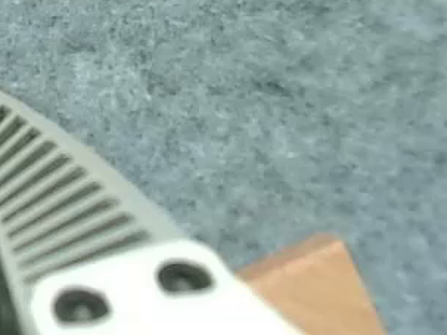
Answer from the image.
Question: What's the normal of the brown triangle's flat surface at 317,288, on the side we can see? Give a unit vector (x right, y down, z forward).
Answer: (0.31, 0.04, -0.95)

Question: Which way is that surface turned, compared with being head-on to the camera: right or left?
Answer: Right.

